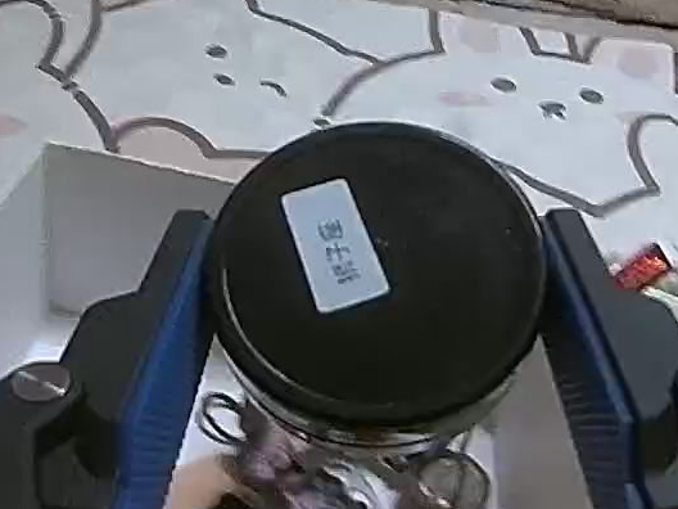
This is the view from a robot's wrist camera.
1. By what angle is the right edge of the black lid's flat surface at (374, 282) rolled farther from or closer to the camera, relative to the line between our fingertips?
2 deg closer.
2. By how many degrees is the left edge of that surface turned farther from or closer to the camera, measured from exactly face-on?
1 deg farther.
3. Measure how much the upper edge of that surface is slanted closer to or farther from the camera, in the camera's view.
23 deg farther.
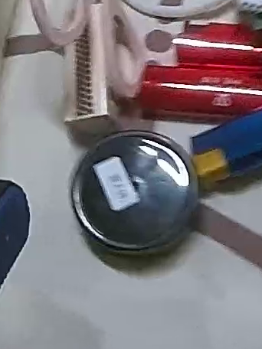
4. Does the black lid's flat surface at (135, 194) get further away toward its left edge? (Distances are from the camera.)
Yes.
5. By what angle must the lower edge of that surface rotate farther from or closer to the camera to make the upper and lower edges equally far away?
Turn it 15 deg farther from the camera.
